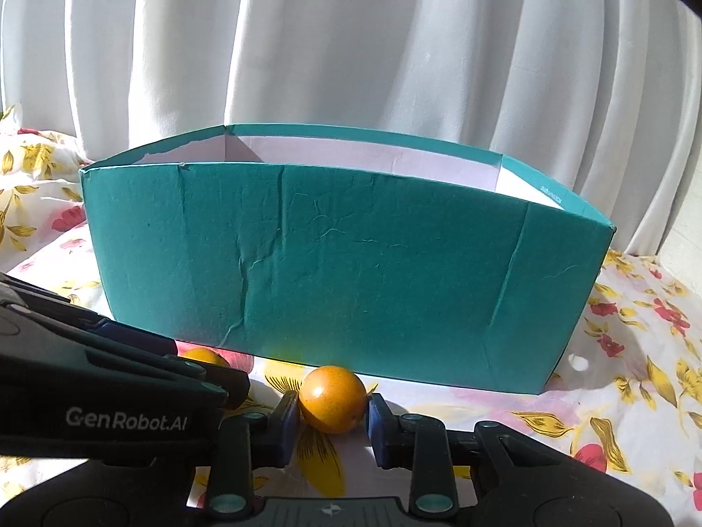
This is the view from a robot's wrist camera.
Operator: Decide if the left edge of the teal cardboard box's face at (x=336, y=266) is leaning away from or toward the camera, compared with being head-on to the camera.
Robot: Away.
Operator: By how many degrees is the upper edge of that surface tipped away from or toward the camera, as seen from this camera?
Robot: Toward by 28°.
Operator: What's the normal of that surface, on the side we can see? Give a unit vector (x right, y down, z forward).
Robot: x=-0.11, y=0.45, z=-0.88
